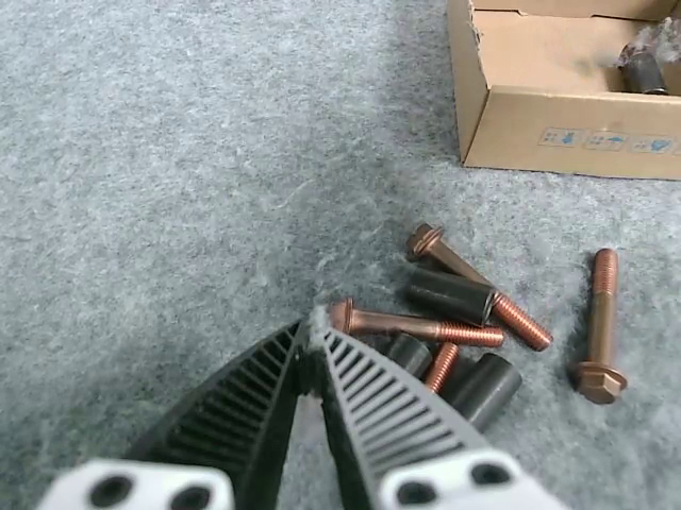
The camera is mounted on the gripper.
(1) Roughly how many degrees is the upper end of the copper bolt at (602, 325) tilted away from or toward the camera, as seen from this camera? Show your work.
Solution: Ends: upper (606, 249); lower (597, 403)
Axis, lower to upper (right, down, forward): (0.37, -0.72, 0.59)
Result: Away by 38 degrees
